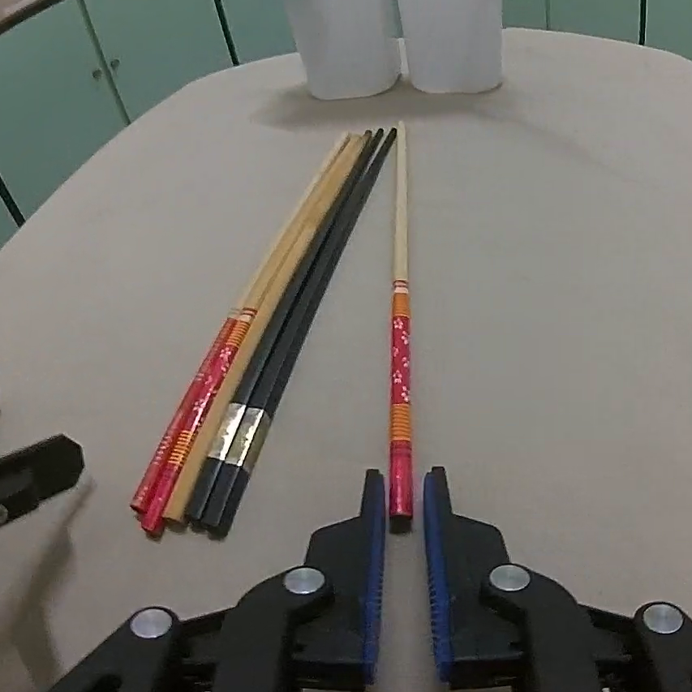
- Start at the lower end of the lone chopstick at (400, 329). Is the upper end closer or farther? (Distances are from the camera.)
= farther
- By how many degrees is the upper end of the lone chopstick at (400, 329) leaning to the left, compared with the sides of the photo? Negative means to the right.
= 0
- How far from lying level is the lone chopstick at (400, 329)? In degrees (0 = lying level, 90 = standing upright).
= 1°
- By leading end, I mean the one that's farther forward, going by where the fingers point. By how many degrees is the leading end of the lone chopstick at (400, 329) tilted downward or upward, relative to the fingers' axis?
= 34° upward
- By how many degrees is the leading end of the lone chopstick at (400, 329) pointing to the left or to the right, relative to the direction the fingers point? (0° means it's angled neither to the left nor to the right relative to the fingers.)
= 0°
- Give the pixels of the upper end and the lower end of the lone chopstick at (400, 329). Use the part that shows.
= (401, 126) and (399, 532)
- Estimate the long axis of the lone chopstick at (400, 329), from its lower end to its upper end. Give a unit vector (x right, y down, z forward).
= x=0.08, y=-0.74, z=0.67
